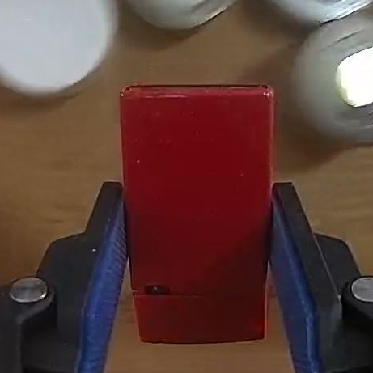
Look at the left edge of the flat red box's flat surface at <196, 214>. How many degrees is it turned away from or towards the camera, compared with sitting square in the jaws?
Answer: 1 deg away from the camera
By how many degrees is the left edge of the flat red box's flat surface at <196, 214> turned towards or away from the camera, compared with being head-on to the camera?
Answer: 0 deg
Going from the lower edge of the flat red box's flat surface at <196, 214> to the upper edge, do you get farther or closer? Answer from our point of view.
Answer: closer
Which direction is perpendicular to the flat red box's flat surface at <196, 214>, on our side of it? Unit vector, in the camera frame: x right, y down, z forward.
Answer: (-0.02, 0.37, -0.93)
